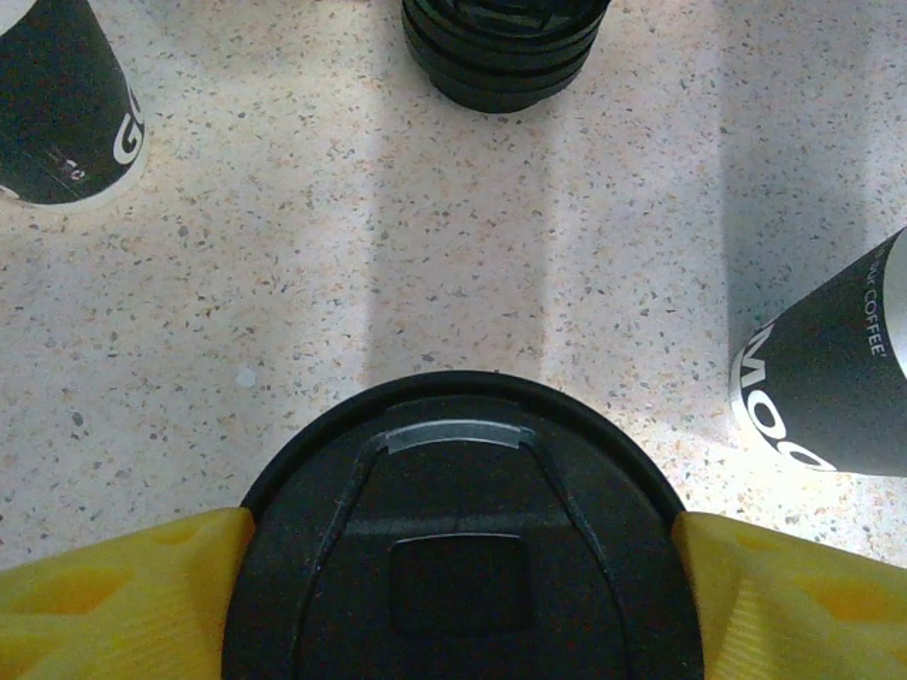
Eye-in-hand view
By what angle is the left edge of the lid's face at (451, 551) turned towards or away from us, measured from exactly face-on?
1 degree towards us.
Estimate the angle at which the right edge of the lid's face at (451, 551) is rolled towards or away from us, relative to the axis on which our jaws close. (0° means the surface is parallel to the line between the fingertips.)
3 degrees away from us.
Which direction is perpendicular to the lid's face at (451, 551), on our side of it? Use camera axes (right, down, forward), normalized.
(0.03, -0.43, -0.90)
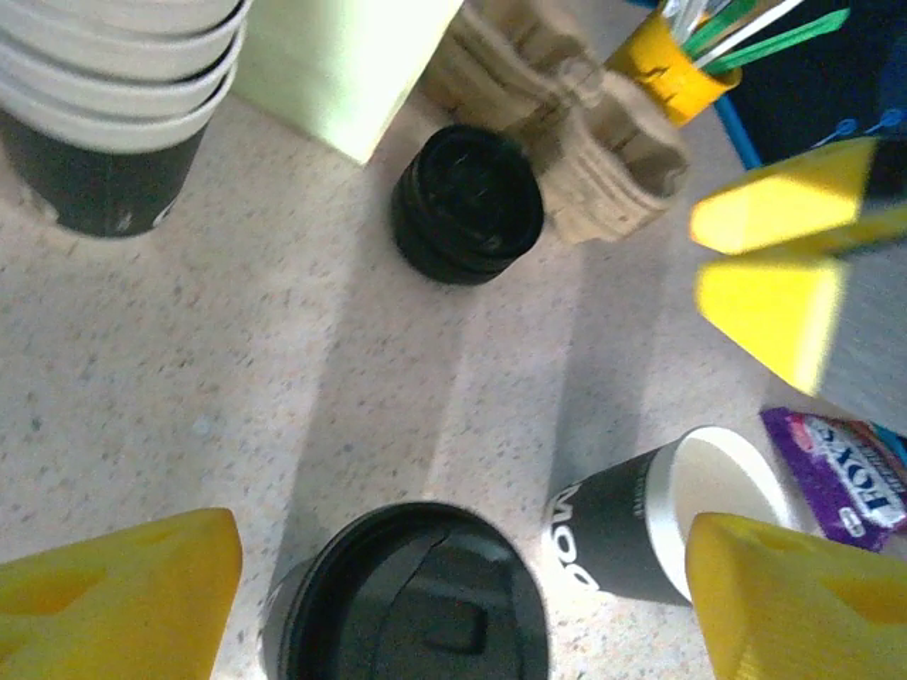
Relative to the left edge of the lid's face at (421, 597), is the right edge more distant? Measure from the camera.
Yes.
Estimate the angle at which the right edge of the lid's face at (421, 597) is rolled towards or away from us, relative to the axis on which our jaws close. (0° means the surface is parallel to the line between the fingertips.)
32 degrees away from us.
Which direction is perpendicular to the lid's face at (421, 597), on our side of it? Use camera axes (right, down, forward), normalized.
(0.51, -0.26, -0.82)
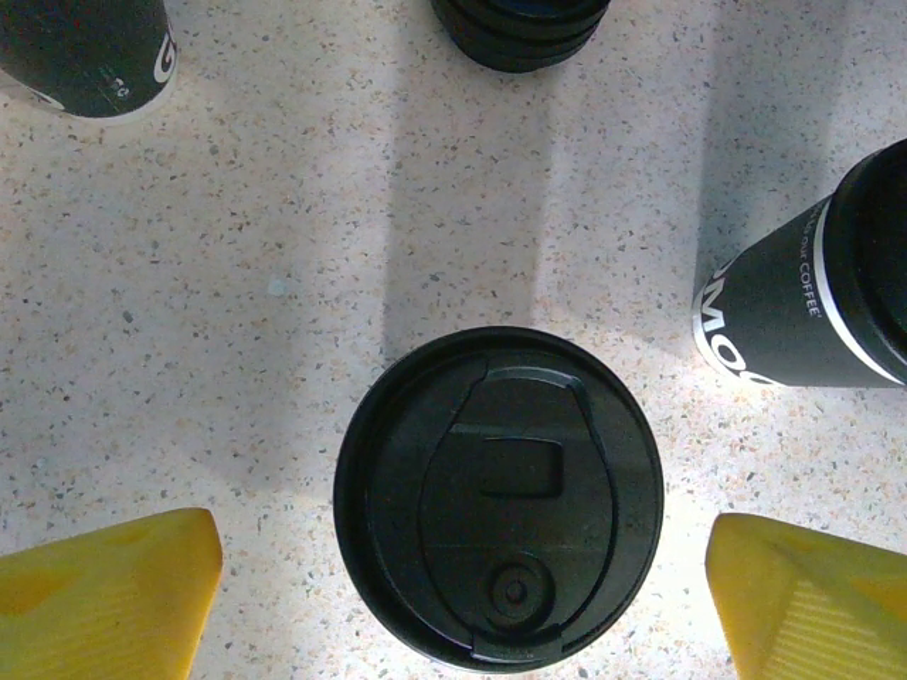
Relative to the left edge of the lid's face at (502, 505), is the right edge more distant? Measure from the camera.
Yes.
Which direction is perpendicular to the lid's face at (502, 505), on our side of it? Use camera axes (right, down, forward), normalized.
(0.17, -0.12, -0.98)
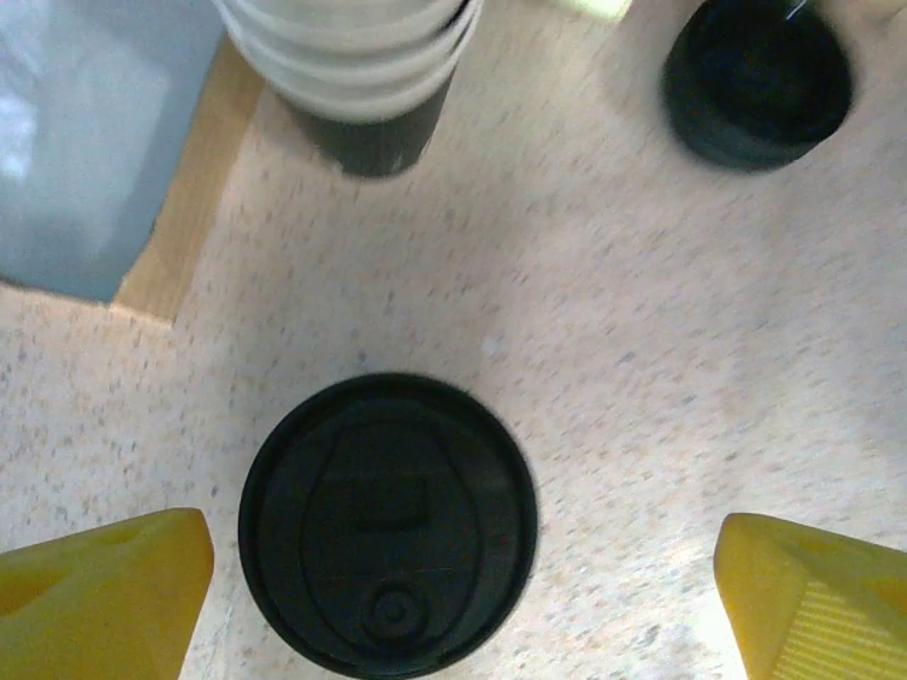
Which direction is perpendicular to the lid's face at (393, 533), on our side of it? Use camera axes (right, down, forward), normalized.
(0.07, -0.08, -0.99)
